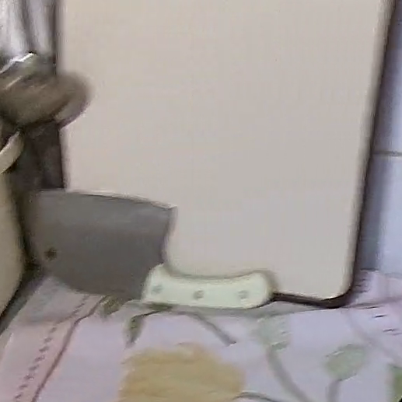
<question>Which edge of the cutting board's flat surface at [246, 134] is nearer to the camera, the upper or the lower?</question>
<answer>Upper</answer>
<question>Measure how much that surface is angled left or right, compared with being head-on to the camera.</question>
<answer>20 degrees left</answer>
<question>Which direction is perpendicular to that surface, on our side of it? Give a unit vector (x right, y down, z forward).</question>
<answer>(-0.38, 0.33, -0.86)</answer>
